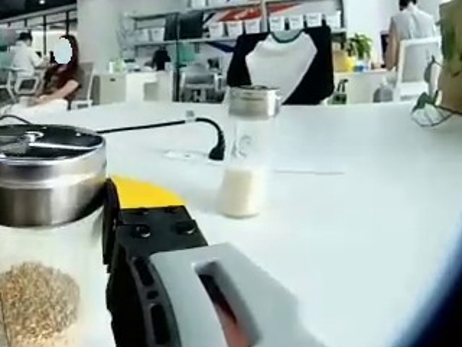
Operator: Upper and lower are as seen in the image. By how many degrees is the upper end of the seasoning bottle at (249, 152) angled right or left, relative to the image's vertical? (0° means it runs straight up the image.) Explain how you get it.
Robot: Ends: upper (254, 85); lower (237, 217)
Result: 7 degrees right
